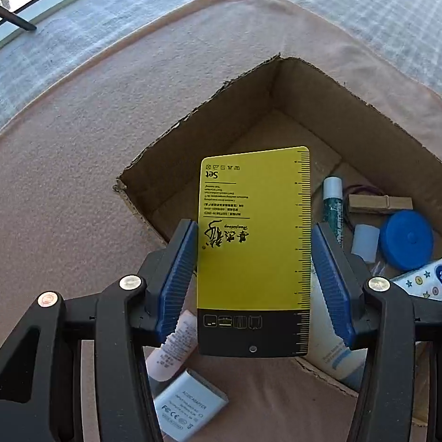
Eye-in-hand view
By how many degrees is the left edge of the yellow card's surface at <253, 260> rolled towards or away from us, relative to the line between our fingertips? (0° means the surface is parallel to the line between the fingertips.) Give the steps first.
Normal (right, down, forward): (-0.20, -0.12, -0.97)
Line between the fingertips: (0.99, 0.02, -0.10)
Result: 6 degrees away

